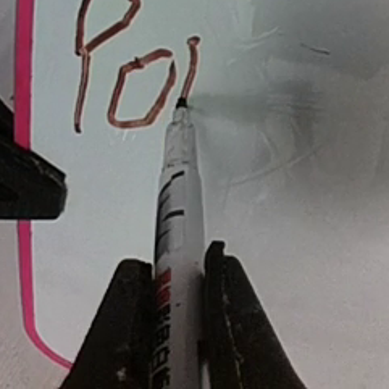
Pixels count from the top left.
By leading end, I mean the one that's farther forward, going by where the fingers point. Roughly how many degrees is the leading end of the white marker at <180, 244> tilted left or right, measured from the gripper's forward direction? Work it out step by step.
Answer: Ends: upper <181, 100>; lower <179, 388>
Axis, lower to upper (right, down, forward): [-0.02, -0.51, 0.86]
Fingers: [-0.03, -0.72, 0.69]
Result: Right by 1°
